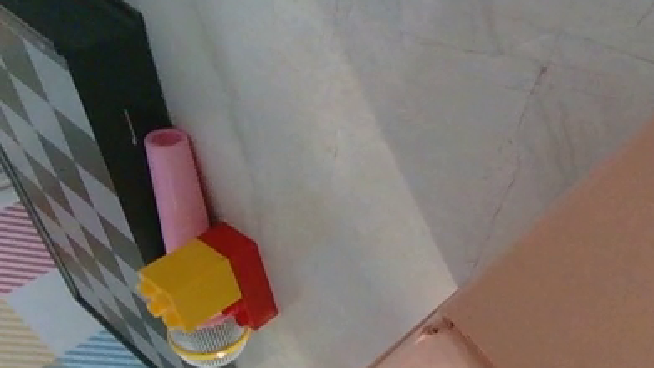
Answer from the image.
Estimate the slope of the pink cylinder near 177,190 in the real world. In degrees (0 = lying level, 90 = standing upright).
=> 7°
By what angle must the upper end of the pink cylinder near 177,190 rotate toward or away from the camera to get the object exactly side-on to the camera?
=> Turn it 33° away from the camera
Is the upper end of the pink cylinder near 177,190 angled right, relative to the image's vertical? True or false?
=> False
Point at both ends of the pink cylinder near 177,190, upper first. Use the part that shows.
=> 164,130 and 190,248
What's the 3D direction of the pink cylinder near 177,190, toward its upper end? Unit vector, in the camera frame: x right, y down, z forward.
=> (-0.02, -0.84, -0.55)
